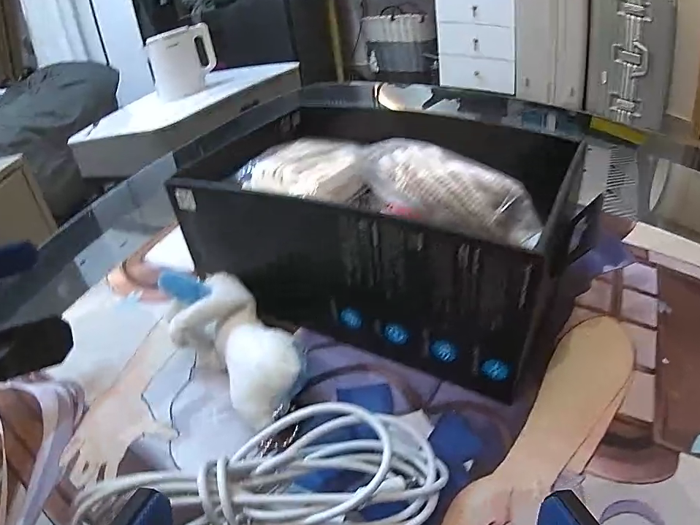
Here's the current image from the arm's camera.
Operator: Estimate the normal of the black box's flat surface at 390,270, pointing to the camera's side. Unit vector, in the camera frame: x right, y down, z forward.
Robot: [-0.52, 0.53, -0.67]
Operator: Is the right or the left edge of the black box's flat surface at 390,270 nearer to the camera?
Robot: Right
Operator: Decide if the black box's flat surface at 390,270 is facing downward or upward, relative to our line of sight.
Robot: Down
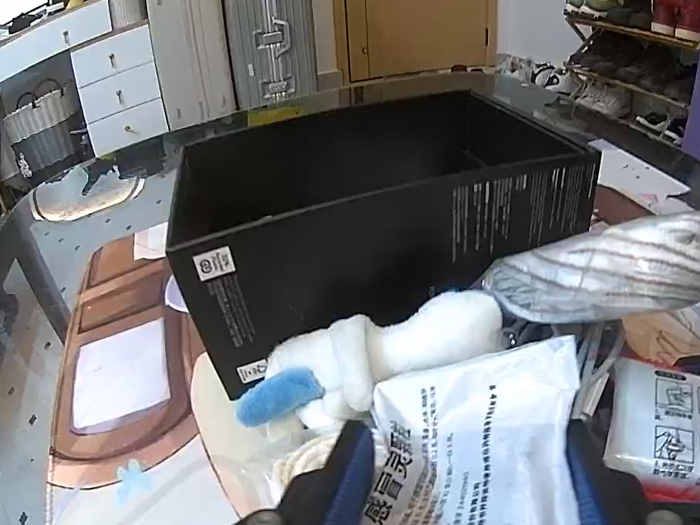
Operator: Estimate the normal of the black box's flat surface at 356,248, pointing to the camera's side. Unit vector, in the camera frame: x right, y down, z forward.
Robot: [0.28, 0.49, -0.82]
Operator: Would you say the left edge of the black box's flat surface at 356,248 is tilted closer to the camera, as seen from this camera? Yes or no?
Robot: Yes
